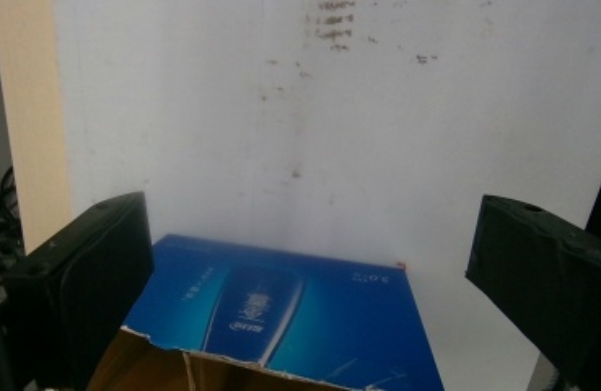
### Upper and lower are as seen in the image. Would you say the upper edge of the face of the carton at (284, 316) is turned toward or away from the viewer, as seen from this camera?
Away.

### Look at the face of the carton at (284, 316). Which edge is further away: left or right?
Right.

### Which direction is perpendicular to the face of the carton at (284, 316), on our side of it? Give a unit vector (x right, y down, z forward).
x=0.11, y=-0.95, z=-0.29

